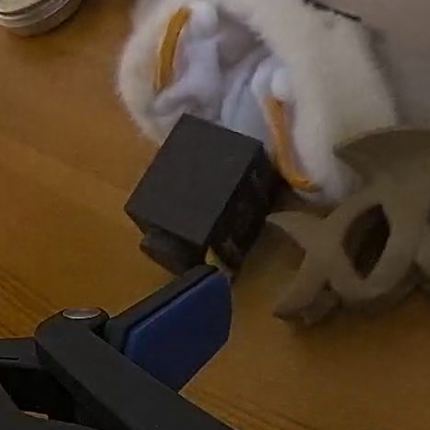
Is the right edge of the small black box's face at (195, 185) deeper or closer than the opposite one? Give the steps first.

Normal (right, down, forward): x=-0.29, y=-0.46, z=-0.84
Result: closer

